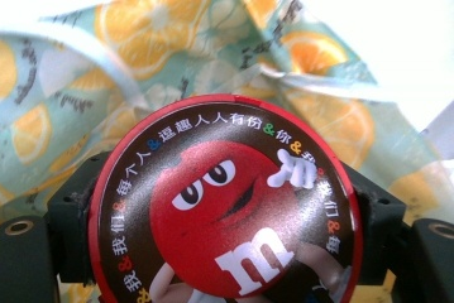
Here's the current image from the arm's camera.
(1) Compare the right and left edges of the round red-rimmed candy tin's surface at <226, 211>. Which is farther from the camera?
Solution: Right.
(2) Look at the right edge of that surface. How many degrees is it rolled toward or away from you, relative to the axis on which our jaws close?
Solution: 0°.
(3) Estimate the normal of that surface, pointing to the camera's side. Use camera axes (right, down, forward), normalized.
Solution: x=0.15, y=-0.12, z=-0.98
